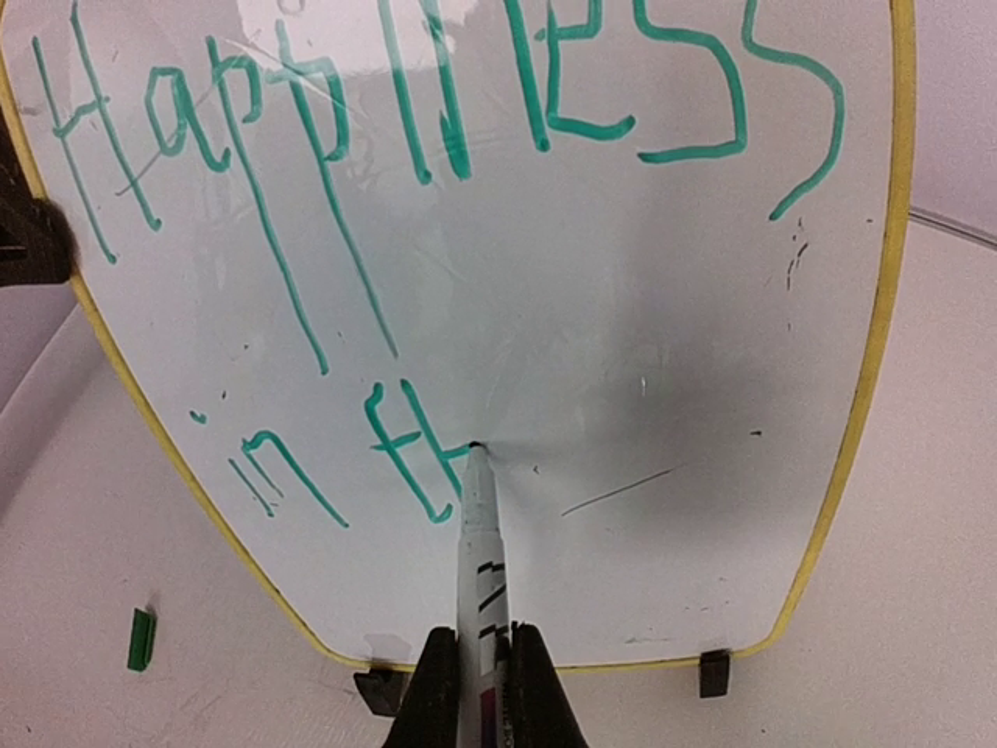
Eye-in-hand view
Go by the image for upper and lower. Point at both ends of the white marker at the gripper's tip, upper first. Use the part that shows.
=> 479,443 and 483,747
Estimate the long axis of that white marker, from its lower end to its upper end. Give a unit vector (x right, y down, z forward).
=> [-0.04, -0.47, 0.88]
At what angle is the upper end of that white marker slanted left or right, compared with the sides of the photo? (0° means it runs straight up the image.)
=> Left by 1 degree
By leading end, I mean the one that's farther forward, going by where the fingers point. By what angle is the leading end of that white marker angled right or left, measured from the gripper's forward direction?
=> Left by 1 degree
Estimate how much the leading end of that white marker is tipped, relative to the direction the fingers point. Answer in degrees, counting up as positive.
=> 2
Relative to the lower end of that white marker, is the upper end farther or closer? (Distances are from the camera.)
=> Farther
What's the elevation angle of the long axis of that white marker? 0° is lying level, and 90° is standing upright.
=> 26 degrees
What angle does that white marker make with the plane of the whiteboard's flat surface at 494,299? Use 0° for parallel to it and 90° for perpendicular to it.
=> 80 degrees
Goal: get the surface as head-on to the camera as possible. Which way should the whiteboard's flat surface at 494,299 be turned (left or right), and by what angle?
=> Turn it right by 6 degrees
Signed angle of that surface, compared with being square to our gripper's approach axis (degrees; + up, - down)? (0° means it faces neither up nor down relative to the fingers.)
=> -9
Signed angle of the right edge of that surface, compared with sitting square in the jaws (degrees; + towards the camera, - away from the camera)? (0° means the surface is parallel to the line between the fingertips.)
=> 6
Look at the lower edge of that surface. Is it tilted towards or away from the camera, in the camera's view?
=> Away from the camera
